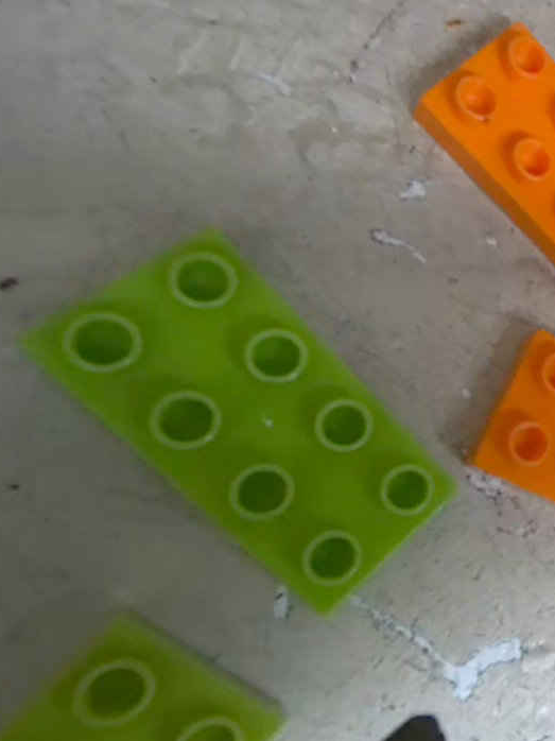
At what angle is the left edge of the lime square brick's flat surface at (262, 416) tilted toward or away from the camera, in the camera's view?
2° toward
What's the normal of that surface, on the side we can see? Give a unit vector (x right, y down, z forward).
x=0.05, y=-0.13, z=-0.99
